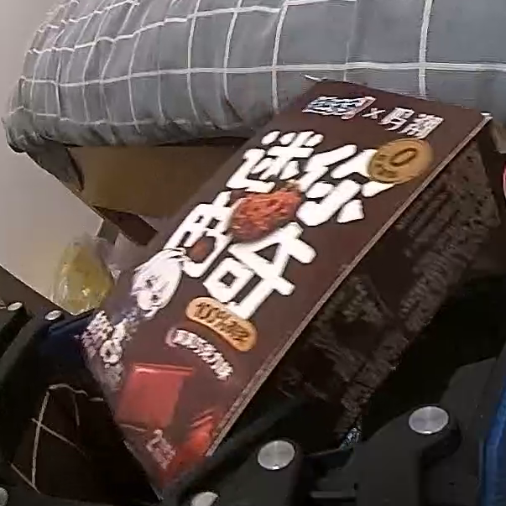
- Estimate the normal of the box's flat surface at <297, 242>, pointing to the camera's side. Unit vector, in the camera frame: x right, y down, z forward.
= [-0.50, -0.63, -0.60]
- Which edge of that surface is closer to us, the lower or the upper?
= The lower edge.
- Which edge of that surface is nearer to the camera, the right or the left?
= The right edge.
